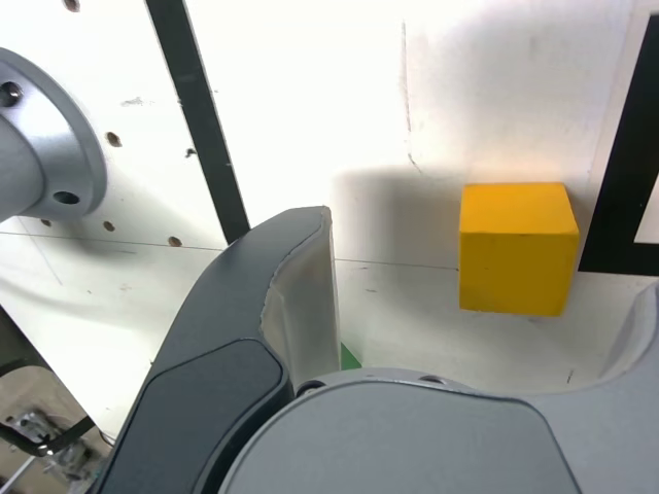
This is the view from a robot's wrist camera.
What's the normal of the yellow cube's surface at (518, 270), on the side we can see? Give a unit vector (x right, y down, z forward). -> x=-0.32, y=0.53, z=-0.79
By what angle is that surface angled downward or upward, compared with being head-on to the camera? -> downward by 35 degrees
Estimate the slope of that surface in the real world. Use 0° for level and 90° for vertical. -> 4 degrees
